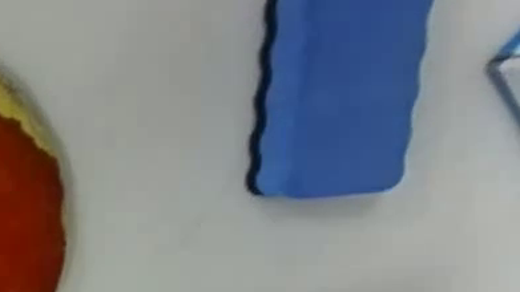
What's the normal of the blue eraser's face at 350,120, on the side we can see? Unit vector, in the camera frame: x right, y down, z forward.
(0.57, 0.03, -0.82)
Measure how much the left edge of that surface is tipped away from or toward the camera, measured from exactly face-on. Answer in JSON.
{"direction": "toward", "degrees": 38}
